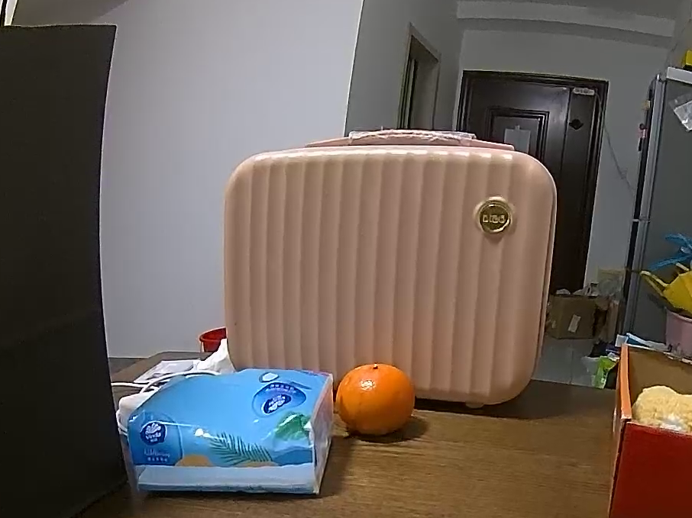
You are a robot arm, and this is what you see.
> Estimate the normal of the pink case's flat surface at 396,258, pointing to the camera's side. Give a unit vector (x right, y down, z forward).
(-0.34, 0.08, -0.94)
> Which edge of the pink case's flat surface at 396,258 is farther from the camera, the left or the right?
The left edge.
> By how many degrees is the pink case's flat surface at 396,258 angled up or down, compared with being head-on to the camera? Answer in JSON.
{"direction": "down", "degrees": 5}
